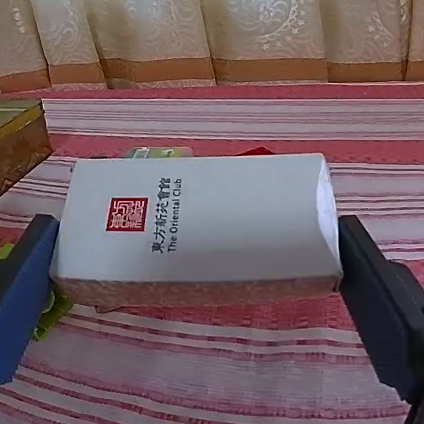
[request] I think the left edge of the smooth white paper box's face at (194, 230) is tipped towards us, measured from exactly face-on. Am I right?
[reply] no
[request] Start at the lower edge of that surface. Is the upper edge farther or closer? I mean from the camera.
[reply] farther
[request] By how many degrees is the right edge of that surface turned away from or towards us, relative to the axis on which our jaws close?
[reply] towards by 8 degrees
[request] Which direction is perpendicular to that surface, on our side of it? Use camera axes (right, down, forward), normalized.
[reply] x=-0.10, y=-0.48, z=-0.87
